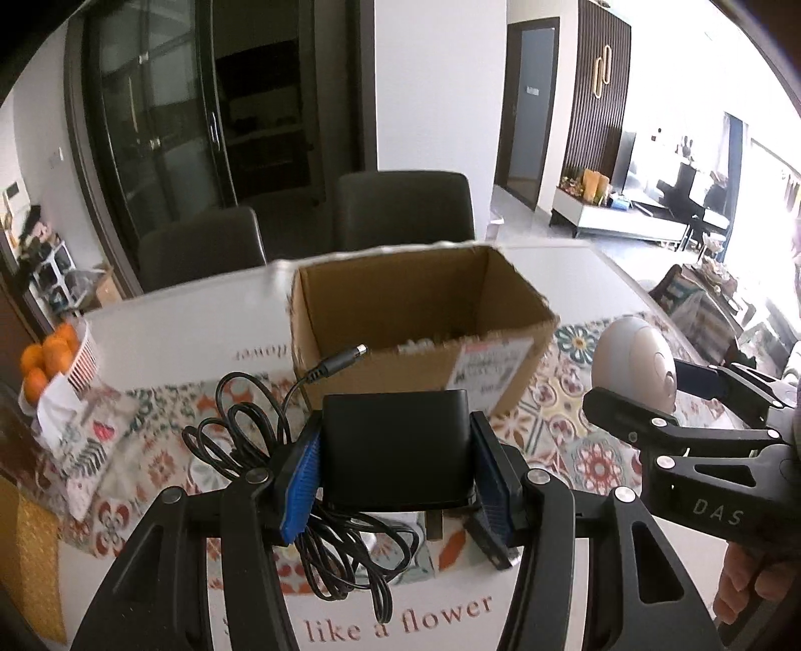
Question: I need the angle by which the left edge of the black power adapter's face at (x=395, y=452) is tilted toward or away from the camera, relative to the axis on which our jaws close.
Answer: 2 degrees away.

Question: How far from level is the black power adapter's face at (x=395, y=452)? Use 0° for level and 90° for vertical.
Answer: 26 degrees.

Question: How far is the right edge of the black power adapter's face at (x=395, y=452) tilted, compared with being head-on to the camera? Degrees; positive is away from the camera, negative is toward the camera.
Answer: -2

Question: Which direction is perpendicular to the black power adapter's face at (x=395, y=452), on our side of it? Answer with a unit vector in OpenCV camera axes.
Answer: (-0.02, -0.36, -0.93)

